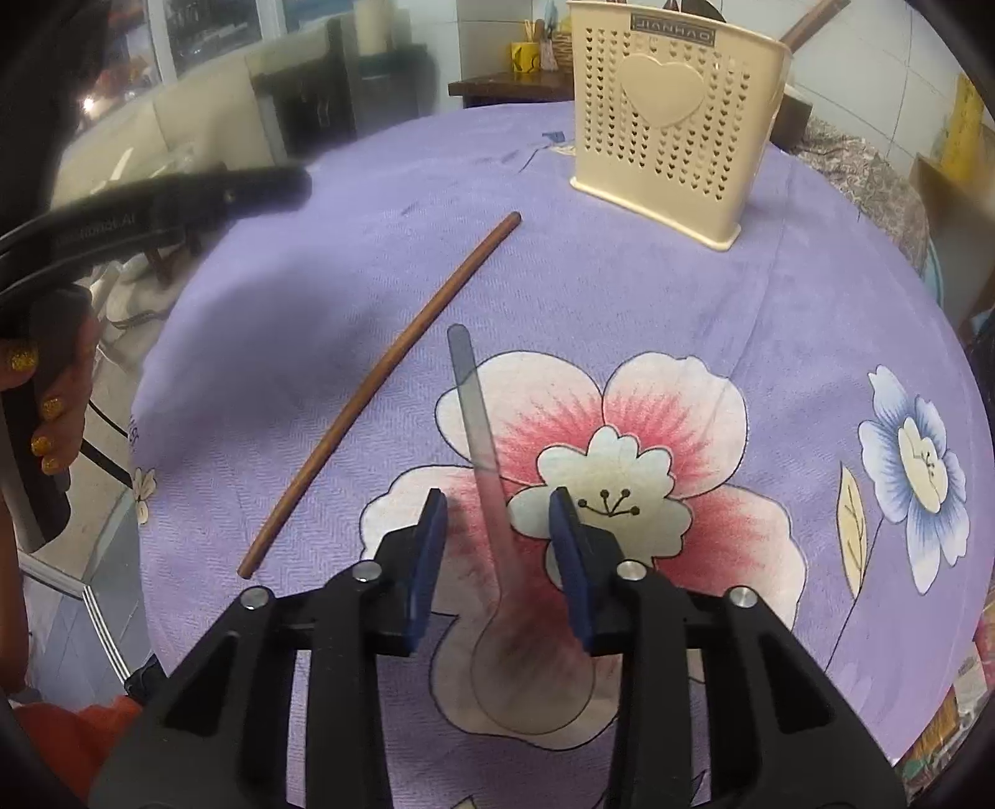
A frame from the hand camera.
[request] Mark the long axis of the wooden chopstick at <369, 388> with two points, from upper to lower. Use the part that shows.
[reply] <519, 213> and <242, 578>
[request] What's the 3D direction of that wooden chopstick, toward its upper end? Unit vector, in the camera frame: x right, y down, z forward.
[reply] x=0.44, y=-0.76, z=0.47
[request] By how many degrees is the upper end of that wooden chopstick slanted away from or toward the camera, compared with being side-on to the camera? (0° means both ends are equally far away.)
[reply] 29 degrees away.
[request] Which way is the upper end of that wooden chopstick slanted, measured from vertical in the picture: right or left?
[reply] Right.
